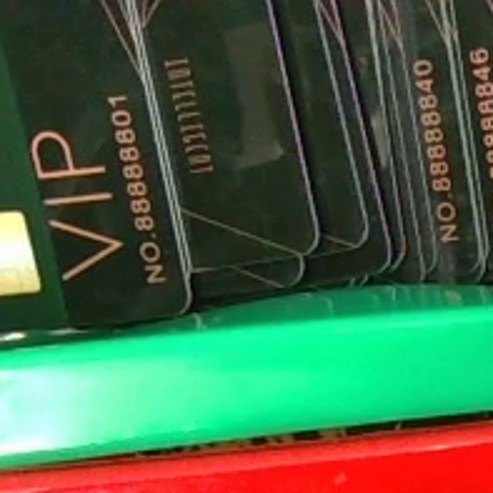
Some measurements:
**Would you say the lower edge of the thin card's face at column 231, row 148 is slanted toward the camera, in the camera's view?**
yes

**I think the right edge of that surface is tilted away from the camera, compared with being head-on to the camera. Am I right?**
no

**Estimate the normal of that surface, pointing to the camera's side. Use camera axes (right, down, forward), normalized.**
[-0.22, -0.08, -0.97]

